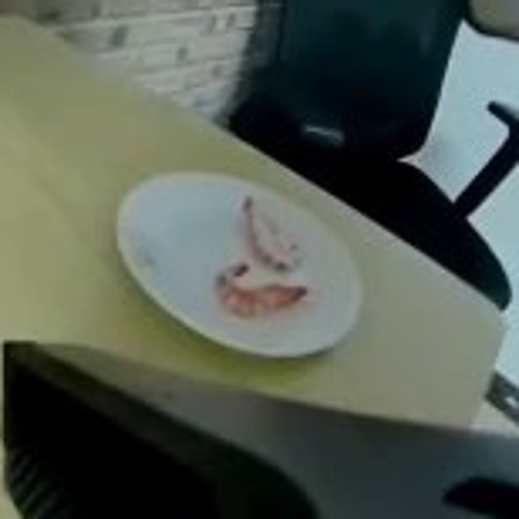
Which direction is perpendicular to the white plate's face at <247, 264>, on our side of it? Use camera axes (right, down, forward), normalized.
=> [0.34, -0.69, -0.64]
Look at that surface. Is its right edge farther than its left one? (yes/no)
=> yes
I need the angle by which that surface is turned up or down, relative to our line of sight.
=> up by 47 degrees
